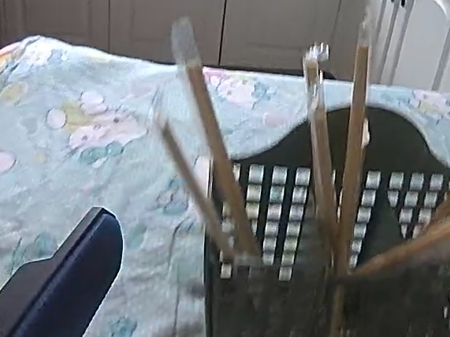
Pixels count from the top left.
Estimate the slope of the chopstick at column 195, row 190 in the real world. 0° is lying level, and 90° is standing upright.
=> 65°
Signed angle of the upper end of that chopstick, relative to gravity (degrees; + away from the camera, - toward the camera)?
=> 2
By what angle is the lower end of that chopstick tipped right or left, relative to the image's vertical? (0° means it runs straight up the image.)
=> 28° right
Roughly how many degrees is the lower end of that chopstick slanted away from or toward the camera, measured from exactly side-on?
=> 35° away from the camera
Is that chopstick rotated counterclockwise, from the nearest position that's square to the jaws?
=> yes
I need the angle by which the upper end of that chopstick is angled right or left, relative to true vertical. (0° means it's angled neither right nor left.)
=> 25° left
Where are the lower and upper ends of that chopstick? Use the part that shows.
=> column 233, row 259 and column 159, row 119
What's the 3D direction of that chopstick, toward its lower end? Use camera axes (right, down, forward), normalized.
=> (0.35, 0.76, 0.54)
